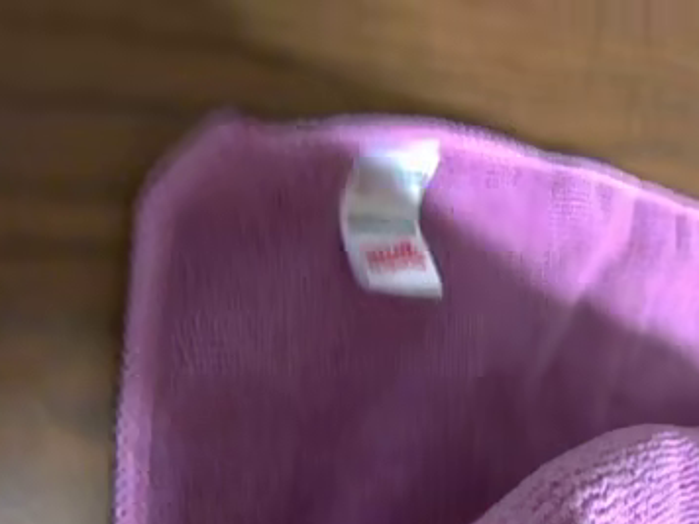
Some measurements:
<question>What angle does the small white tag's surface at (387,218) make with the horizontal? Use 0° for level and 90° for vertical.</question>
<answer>1°</answer>
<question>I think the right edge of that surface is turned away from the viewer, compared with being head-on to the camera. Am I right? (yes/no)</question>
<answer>yes</answer>
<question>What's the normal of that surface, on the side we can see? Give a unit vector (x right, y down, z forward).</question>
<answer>(0.47, 0.03, -0.88)</answer>
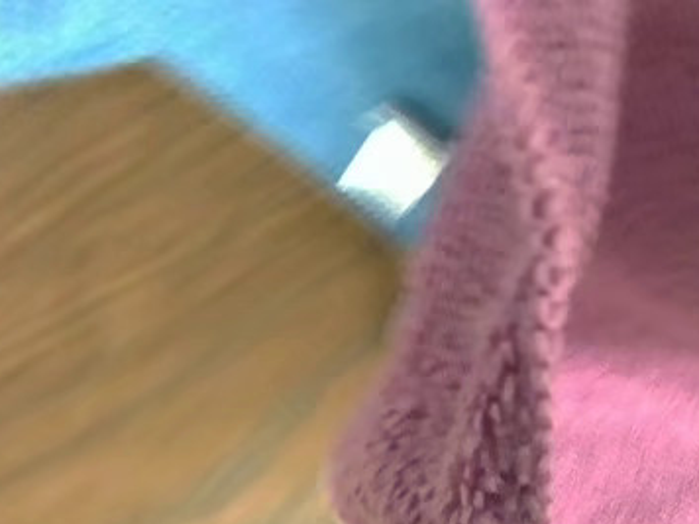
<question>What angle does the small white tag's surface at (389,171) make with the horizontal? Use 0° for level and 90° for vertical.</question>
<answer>36°</answer>
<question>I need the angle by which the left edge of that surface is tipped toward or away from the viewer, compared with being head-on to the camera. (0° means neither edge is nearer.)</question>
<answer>31° away from the viewer</answer>
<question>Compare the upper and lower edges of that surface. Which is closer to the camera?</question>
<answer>the upper edge</answer>
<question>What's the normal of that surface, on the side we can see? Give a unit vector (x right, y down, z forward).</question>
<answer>(-0.55, 0.33, -0.77)</answer>
